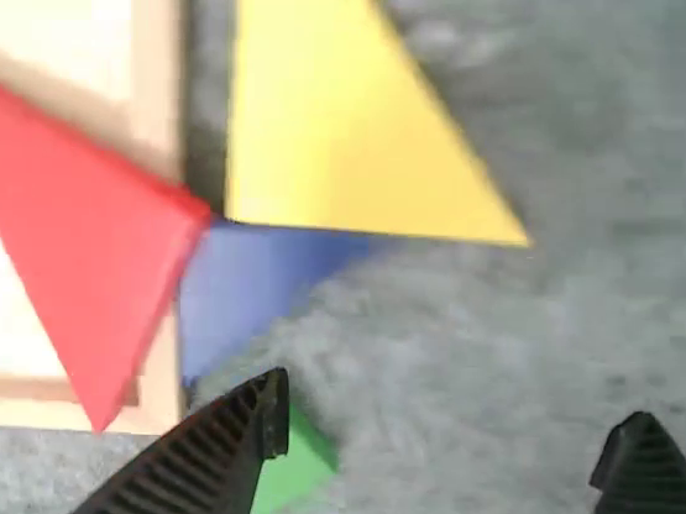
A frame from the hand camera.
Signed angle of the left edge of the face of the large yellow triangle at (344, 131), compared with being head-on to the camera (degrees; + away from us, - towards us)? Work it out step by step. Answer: Normal (right, down, forward): [0.02, 0.34, -0.94]
Result: -1
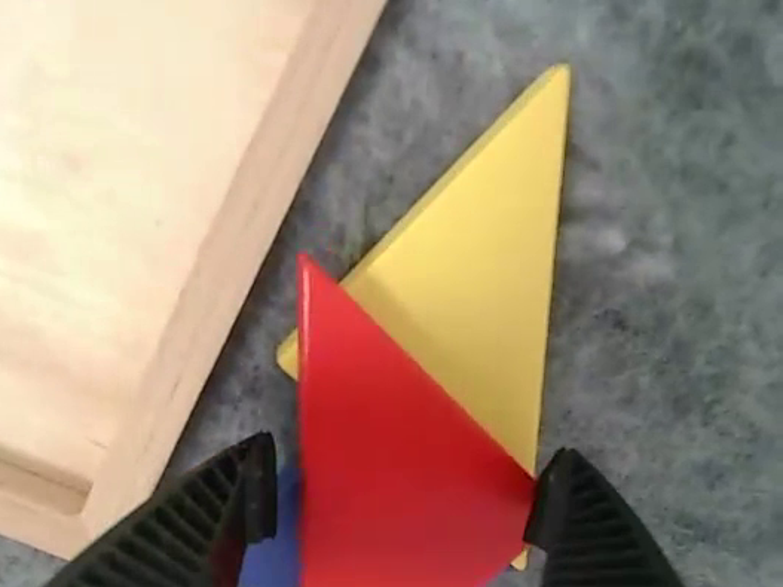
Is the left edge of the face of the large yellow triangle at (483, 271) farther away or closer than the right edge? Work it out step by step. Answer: Normal (right, down, forward): [0.17, 0.20, -0.96]
Result: closer
